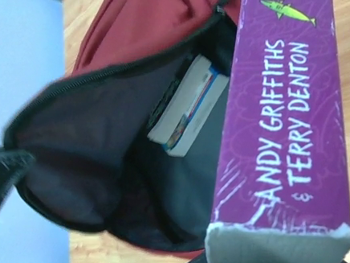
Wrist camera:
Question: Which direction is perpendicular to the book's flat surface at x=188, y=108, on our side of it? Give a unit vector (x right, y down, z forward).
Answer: (0.10, 0.44, -0.89)

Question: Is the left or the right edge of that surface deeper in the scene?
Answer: The right edge.

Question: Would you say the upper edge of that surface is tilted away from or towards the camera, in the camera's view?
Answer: Towards the camera.

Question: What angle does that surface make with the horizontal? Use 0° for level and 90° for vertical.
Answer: 67 degrees.

